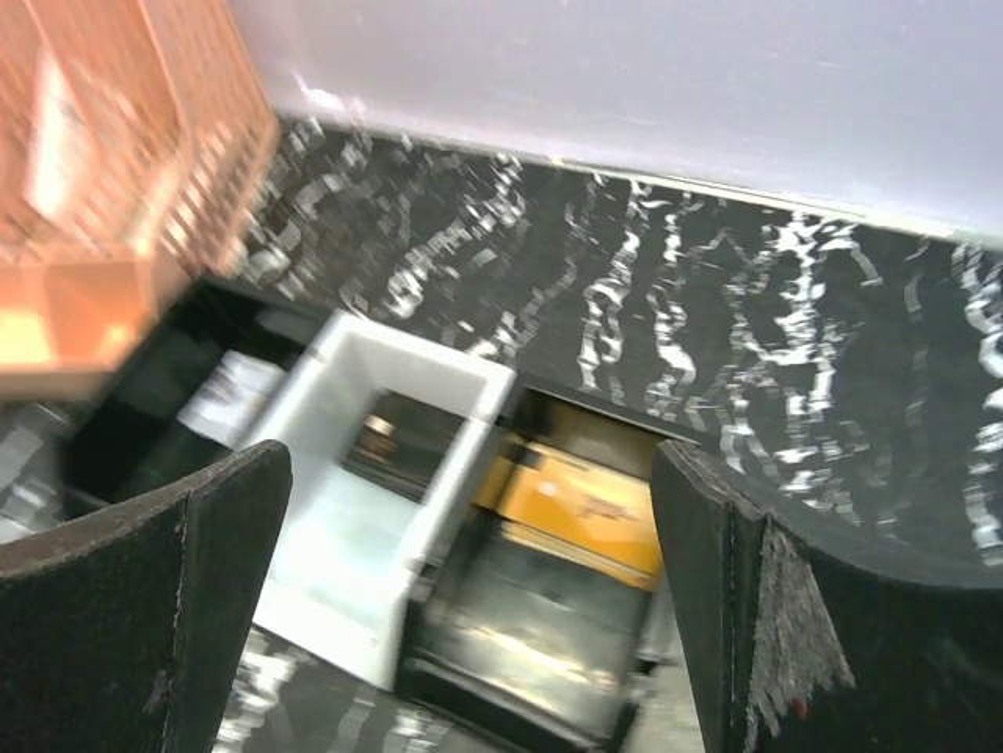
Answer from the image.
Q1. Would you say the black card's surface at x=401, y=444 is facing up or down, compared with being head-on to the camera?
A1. Up.

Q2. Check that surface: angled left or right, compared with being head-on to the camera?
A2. Left.

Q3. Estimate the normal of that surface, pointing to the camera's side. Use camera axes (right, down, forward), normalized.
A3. [-0.10, -0.47, -0.88]

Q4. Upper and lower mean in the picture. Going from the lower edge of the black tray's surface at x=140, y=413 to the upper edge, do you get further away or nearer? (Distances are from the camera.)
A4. Nearer.

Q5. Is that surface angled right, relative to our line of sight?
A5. Yep.

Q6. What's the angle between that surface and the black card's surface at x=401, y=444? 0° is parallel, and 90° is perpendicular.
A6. 86°.

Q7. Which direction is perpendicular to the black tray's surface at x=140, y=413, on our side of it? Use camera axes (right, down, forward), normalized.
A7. [0.90, 0.29, -0.33]

